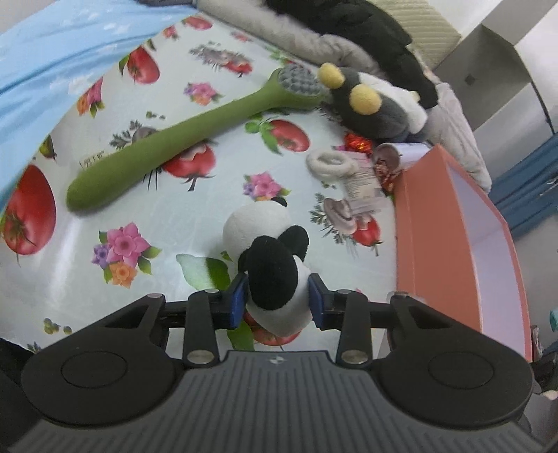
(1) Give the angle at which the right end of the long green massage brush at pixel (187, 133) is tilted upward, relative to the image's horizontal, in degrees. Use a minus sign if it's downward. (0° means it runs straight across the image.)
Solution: 27
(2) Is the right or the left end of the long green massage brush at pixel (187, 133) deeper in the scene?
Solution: The right end
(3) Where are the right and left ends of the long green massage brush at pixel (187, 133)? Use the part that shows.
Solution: (319, 79) and (68, 209)
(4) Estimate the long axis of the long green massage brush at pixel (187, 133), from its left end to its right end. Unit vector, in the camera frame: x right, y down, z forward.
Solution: [0.51, -0.59, 0.63]
